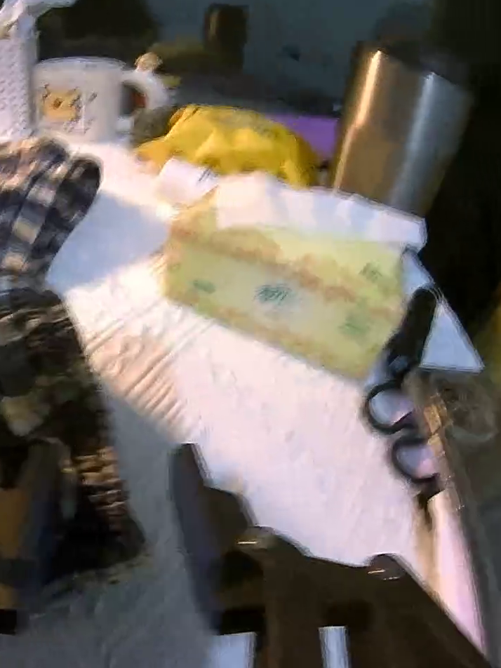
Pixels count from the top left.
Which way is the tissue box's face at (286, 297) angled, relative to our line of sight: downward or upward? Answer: Down.
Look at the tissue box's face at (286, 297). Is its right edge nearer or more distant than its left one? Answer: Nearer.
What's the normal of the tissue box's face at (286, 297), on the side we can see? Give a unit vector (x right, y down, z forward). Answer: [-0.31, 0.57, -0.76]
